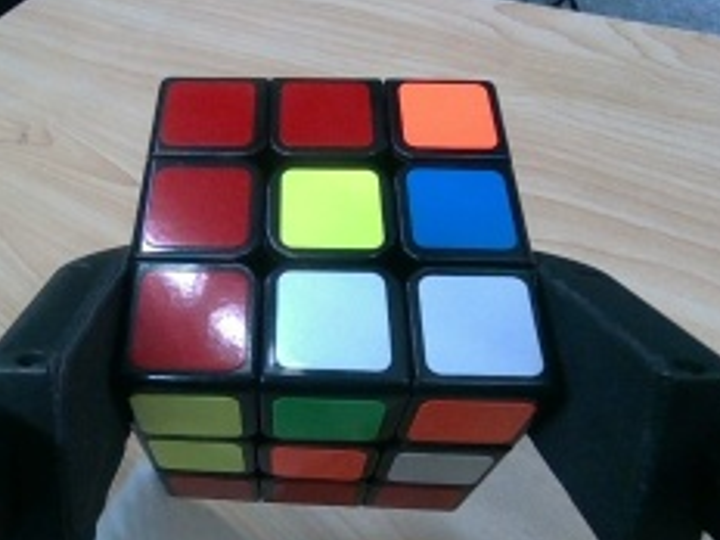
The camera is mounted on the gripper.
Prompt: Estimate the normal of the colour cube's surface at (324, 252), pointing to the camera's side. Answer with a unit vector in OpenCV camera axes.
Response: (0.08, -0.49, -0.87)

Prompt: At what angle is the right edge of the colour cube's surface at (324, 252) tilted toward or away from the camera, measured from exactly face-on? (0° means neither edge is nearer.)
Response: Away from the camera by 2 deg

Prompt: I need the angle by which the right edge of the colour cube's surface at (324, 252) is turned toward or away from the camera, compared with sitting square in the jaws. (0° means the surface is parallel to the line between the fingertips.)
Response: Toward the camera by 4 deg

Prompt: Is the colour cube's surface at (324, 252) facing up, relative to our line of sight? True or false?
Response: True

